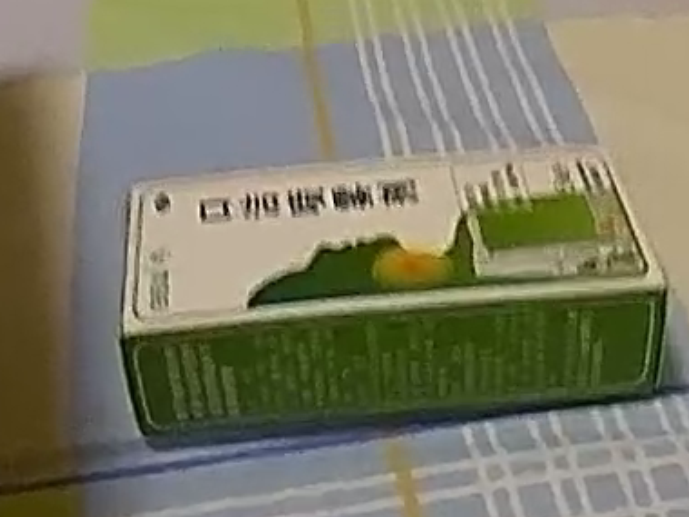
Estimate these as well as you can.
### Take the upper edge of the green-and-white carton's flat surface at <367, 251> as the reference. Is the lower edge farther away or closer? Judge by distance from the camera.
Closer.

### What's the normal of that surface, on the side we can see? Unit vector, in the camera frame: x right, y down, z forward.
x=-0.05, y=-0.79, z=-0.62

